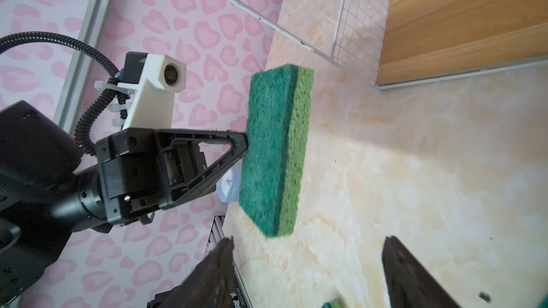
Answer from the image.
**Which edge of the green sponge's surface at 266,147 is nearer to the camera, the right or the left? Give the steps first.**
Normal (right, down, forward): [-0.86, -0.05, -0.52]
Result: right

